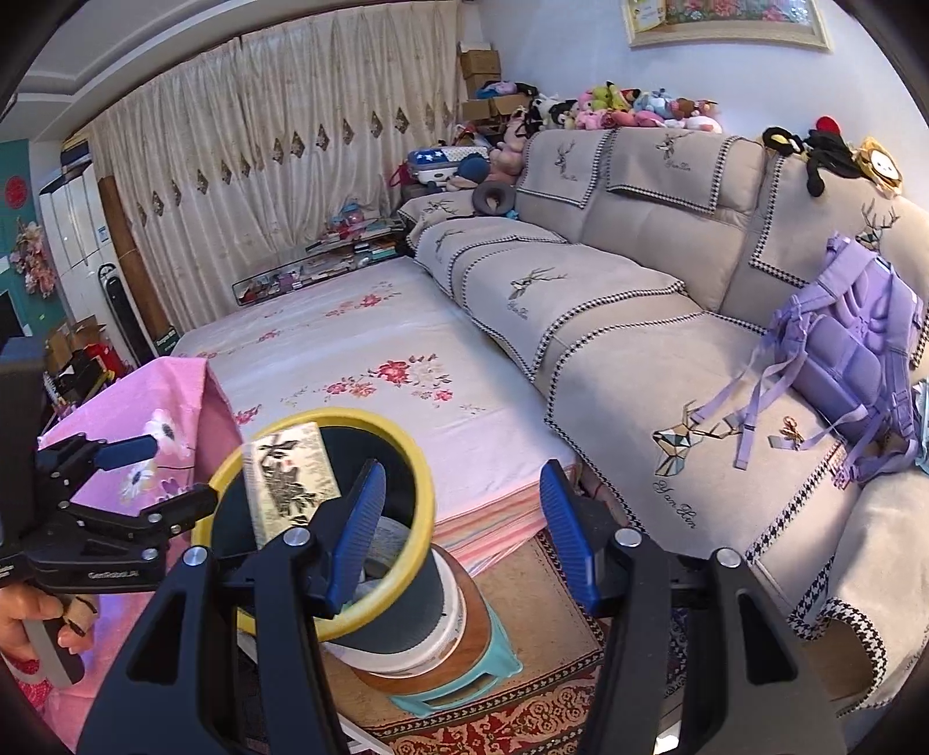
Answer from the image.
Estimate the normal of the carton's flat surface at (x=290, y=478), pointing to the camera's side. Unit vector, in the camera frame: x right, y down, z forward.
[0.14, -0.48, -0.87]
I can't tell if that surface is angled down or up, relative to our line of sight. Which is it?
Up.
